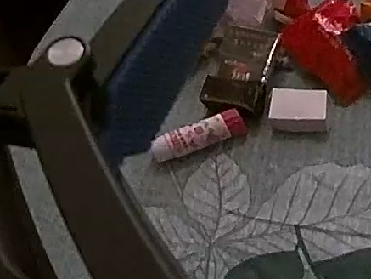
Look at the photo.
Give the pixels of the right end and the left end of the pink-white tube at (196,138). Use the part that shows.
(244,119) and (148,155)
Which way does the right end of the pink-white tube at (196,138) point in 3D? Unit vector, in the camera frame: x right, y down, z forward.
[0.91, -0.41, 0.00]
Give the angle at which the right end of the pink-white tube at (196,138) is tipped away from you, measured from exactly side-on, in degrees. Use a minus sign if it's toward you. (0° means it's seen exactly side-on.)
1
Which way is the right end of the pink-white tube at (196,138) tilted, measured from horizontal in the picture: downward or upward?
Up.
